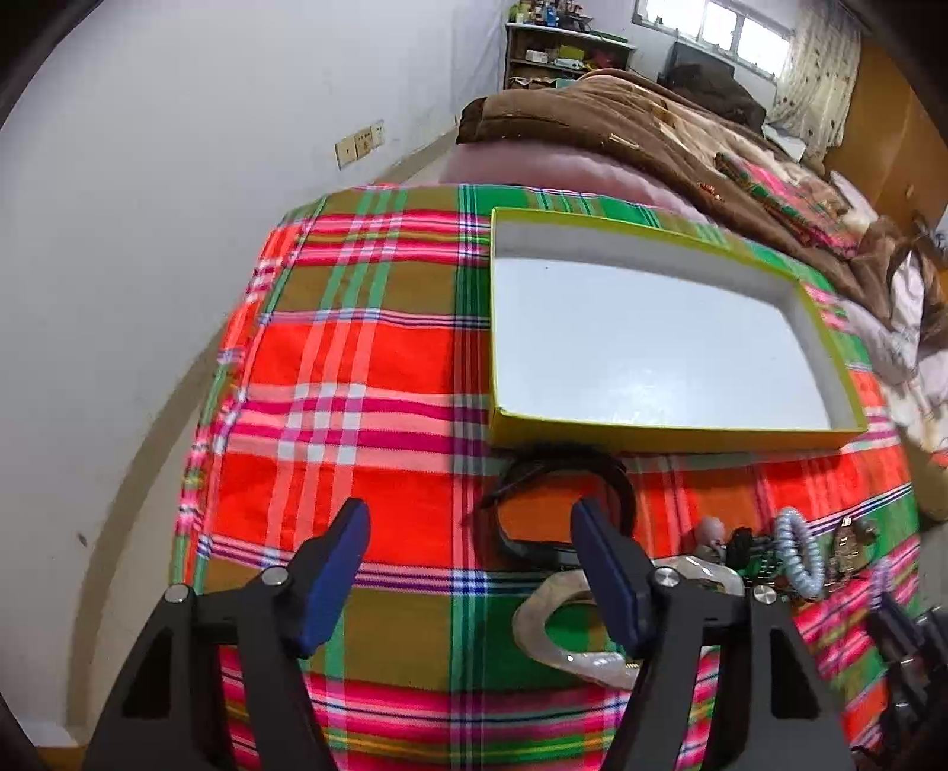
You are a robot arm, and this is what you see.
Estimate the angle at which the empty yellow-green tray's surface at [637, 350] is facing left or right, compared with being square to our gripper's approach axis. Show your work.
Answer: Normal (right, down, forward): [0.03, -0.52, -0.85]
Fingers: [-0.03, -0.21, 0.98]
Result: 0 degrees
